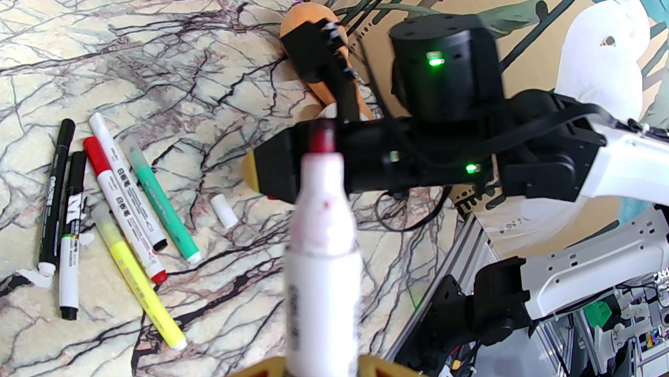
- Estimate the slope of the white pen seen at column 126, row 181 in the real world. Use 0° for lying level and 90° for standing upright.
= 0 degrees.
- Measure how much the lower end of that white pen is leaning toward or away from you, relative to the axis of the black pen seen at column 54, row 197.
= 9 degrees away.
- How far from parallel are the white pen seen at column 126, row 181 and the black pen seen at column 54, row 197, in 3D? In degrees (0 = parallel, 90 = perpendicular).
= 31 degrees.
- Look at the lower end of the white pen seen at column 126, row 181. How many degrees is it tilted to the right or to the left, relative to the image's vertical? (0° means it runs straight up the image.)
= 27 degrees right.
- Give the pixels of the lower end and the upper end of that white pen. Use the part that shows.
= column 163, row 248 and column 94, row 114
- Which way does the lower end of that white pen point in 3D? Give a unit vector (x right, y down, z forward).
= x=0.58, y=0.81, z=-0.05
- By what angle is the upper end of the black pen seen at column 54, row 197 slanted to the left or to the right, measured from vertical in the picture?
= 8 degrees right.
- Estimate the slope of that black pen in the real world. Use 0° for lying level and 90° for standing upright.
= 0 degrees.
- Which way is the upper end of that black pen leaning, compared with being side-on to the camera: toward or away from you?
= Away.
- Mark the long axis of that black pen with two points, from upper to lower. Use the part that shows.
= column 69, row 119 and column 48, row 276
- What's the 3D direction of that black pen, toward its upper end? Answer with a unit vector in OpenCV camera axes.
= x=-0.22, y=-0.87, z=0.44
